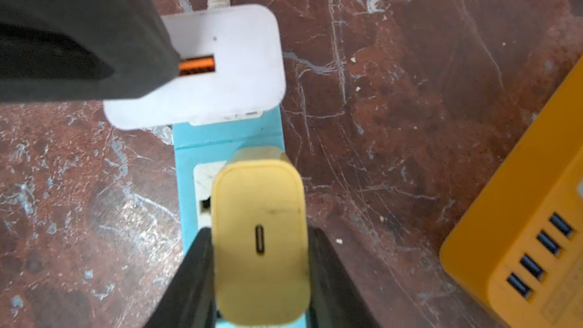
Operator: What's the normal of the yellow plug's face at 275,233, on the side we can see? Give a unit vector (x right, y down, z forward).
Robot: [0.07, 0.11, -0.99]
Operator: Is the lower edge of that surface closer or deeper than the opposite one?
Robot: Deeper.
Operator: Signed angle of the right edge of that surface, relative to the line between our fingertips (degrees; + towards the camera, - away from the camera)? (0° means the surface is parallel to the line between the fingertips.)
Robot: 2
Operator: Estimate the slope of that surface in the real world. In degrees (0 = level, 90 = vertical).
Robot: 5°.
